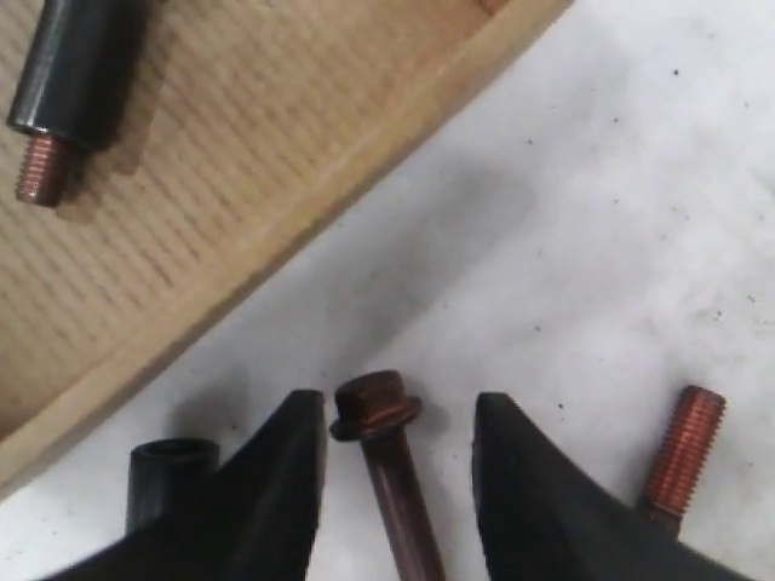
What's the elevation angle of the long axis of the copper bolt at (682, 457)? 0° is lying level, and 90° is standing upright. 5 deg.
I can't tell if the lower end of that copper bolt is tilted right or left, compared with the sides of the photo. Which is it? Left.
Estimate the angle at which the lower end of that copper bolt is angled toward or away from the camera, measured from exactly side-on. 4 deg toward the camera.
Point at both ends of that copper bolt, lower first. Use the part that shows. (655, 526) and (708, 391)
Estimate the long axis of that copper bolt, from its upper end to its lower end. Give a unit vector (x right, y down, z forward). (-0.44, 0.89, -0.11)
